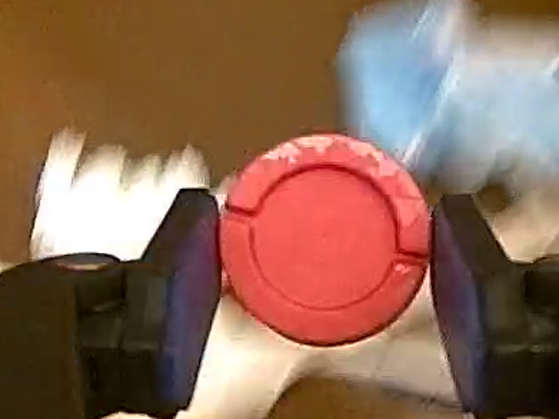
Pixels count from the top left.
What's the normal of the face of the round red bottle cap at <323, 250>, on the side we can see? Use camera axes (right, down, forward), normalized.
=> (-0.12, -0.03, -0.99)
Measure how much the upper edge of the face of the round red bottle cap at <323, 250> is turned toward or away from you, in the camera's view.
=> 0°
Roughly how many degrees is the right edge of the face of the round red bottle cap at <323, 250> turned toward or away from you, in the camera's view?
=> 5° toward
